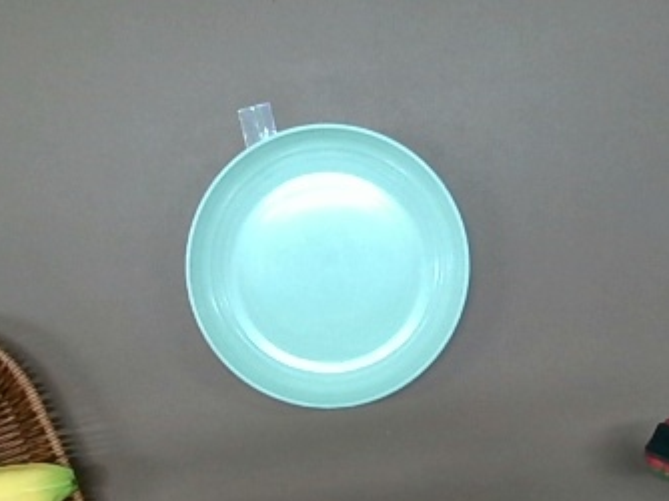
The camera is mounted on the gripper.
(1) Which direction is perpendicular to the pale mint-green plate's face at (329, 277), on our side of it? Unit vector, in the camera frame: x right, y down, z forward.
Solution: (-0.01, 0.00, -1.00)
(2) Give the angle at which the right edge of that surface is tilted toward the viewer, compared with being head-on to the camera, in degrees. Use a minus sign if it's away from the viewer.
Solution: 1
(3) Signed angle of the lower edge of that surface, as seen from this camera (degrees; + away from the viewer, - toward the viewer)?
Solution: 2
